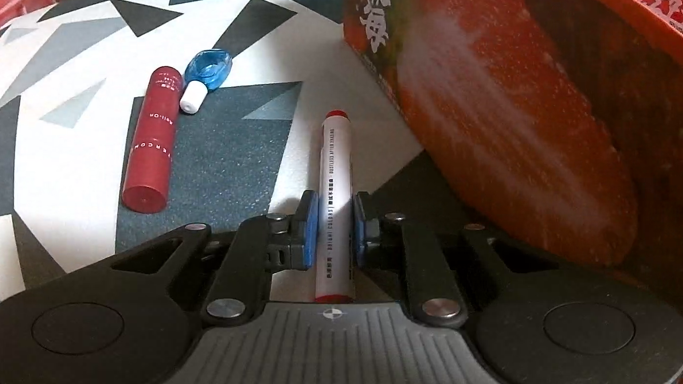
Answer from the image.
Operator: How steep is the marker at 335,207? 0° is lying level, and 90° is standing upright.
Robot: 8°.
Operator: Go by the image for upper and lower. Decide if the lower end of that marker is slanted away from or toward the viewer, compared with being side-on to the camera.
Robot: Toward.
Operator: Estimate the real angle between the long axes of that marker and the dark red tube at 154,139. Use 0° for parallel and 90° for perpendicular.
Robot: 15°.
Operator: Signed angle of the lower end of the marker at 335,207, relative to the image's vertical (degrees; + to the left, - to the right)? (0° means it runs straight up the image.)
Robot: 0
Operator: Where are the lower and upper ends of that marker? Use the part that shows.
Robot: 334,303 and 335,110
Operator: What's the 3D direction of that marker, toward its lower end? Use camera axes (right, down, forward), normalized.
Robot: [0.01, 0.72, -0.69]
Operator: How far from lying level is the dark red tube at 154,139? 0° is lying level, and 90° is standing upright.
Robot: 0°.
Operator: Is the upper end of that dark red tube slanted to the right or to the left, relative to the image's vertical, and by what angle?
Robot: 11° right.
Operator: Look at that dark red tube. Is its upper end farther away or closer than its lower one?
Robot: Farther away.
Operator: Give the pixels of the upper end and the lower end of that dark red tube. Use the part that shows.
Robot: 171,67 and 142,212
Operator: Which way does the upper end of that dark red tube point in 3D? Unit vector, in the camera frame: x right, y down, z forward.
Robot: [-0.22, -0.79, 0.57]
